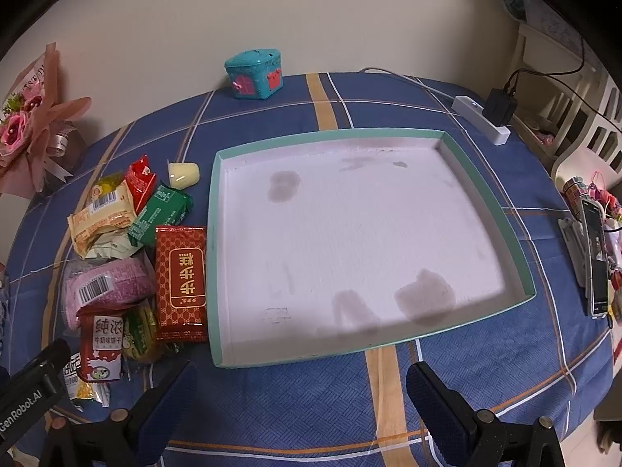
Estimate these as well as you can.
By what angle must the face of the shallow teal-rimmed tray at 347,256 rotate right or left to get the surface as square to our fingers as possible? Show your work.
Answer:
Normal (right, down, forward): [-0.04, -0.54, -0.84]
Fingers: [-0.05, -0.04, 1.00]
Result: turn it right by 6°
